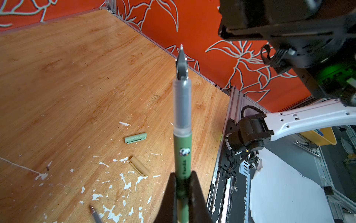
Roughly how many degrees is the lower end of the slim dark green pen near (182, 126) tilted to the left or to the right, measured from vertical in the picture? 1 deg to the right.
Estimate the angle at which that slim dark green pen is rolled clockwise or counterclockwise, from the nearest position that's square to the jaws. 1 deg counterclockwise.
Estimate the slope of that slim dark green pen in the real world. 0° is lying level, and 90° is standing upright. 43 deg.
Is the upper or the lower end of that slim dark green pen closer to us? The upper end.
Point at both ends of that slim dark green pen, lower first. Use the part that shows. (183, 222) and (181, 45)
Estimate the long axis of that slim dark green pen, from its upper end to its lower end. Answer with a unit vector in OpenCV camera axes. [0.02, 0.97, 0.26]
